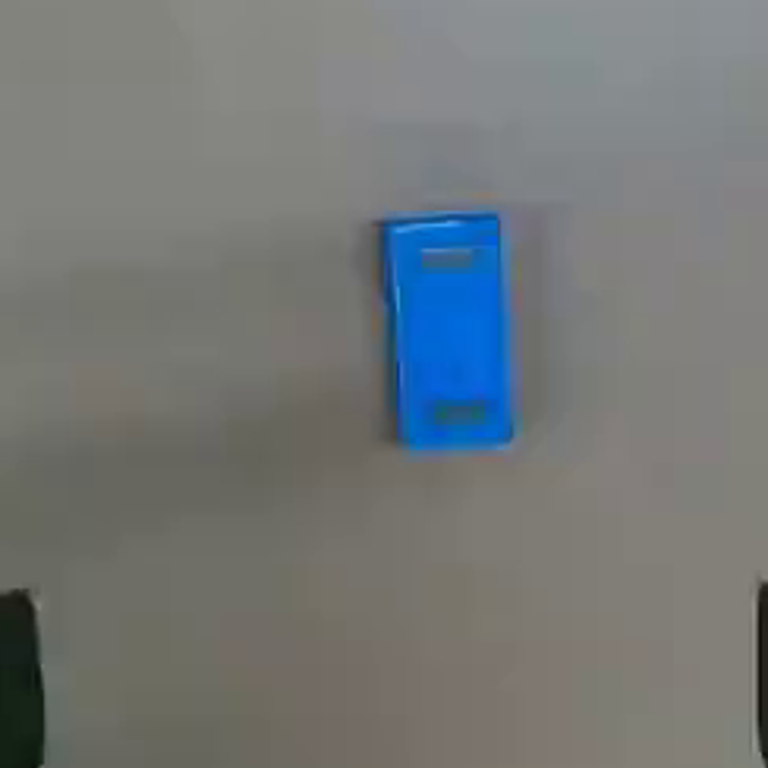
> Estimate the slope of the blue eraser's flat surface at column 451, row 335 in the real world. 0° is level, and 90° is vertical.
4°
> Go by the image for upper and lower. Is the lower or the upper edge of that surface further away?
Lower
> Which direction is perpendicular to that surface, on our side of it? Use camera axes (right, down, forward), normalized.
(-0.02, 0.29, -0.96)
